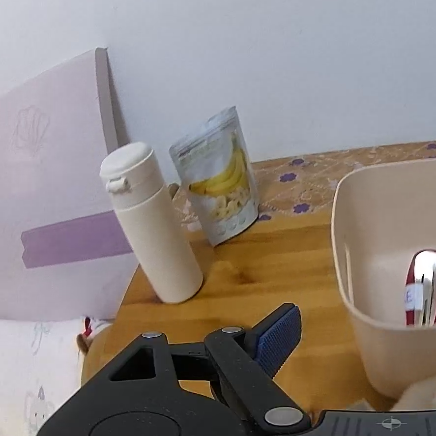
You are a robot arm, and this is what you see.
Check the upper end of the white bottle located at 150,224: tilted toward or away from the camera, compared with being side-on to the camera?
Toward.
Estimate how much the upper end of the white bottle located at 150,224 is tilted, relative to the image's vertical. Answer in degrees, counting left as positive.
23
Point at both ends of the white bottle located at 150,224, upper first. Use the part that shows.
122,146 and 186,300
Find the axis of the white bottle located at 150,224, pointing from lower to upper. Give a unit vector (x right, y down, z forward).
x=-0.27, y=-0.81, z=-0.52
